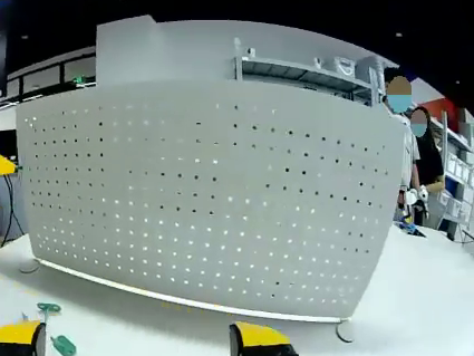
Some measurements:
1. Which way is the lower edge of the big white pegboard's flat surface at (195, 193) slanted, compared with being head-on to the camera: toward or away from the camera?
Away.
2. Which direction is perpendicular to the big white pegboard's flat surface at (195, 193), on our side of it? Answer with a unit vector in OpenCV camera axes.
x=0.01, y=0.18, z=-0.98
